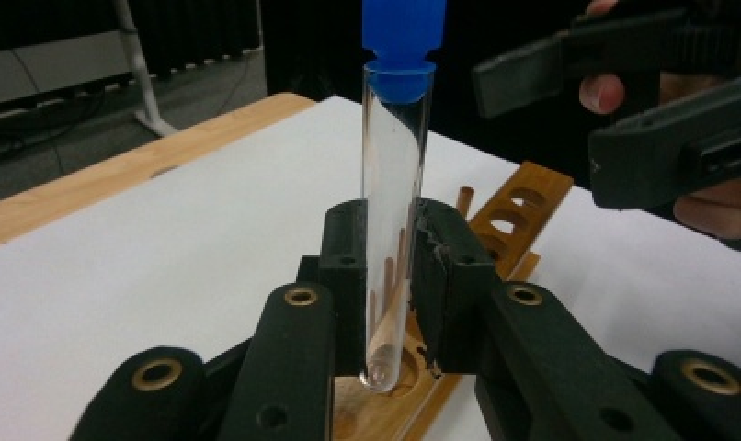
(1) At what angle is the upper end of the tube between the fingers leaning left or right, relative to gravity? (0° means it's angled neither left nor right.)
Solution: left by 5 deg
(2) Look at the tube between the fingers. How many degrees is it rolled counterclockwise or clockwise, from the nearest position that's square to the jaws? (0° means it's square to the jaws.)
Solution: 0 deg
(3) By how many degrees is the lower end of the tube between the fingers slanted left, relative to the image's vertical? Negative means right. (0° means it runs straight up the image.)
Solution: 3
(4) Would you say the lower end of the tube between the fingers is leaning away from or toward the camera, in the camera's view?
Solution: away from the camera
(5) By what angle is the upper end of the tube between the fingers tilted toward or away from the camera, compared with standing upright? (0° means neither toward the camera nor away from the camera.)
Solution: away from the camera by 11 deg
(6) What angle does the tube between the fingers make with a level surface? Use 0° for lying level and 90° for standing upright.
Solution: 78 deg
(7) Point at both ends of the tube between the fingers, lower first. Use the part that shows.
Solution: (381, 392) and (397, 61)
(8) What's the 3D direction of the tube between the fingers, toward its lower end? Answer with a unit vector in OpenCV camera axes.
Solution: [-0.02, 0.88, 0.48]
